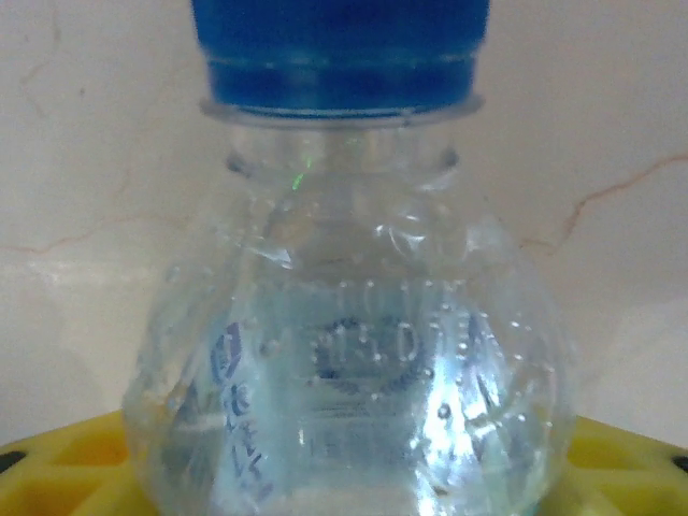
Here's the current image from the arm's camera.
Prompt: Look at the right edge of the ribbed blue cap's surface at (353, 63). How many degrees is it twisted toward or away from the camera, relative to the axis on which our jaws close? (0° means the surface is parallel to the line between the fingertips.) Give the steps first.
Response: Normal (right, down, forward): [0.05, 0.46, -0.89]
Line between the fingertips: [1.00, 0.01, 0.00]
Result: 3° away

